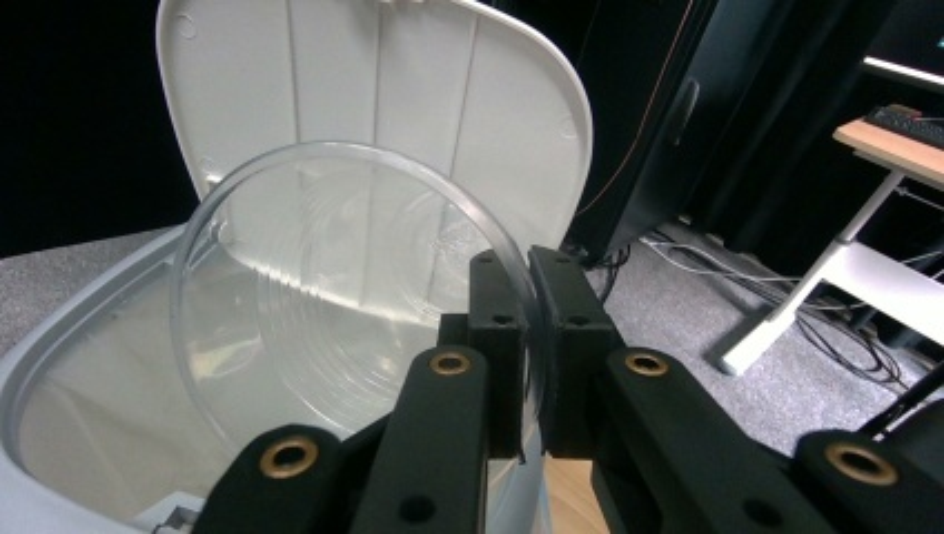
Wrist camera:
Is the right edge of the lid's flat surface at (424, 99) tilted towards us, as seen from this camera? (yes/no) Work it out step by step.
Normal (right, down, forward): (-0.22, 0.61, -0.76)
Result: Yes
